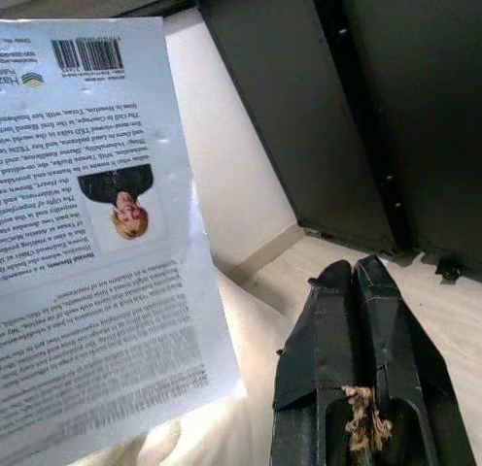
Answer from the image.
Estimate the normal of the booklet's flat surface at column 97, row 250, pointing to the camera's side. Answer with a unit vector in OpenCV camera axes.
[0.43, 0.11, -0.90]
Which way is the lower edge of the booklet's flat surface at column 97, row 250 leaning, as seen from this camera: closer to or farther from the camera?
farther
